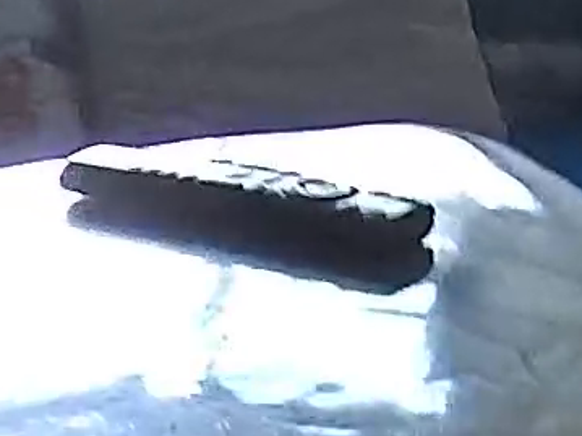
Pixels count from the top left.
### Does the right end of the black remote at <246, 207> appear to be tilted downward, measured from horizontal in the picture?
Yep.

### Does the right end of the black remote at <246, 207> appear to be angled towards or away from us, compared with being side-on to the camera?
Towards.

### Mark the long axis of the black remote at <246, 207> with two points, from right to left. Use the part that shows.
<429, 245> and <61, 178>

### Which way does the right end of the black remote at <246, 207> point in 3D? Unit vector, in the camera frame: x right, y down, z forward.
x=0.84, y=0.16, z=-0.51

